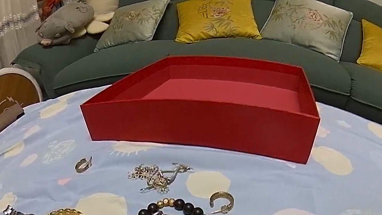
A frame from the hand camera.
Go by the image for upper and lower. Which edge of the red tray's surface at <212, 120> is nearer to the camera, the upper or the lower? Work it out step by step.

Normal (right, down, forward): x=-0.32, y=0.38, z=-0.87
Result: upper

